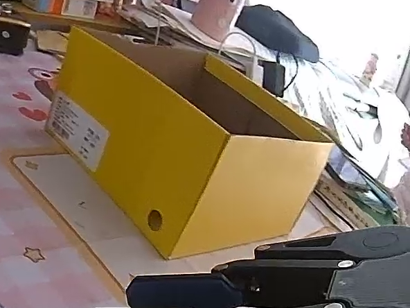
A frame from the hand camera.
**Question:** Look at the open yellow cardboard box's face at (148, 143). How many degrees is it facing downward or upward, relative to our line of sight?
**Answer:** Upward by 1 degree.

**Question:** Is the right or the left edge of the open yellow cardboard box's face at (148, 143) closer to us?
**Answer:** The right edge.

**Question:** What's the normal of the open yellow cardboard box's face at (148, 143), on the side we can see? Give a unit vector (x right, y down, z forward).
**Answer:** [-0.59, -0.01, -0.81]

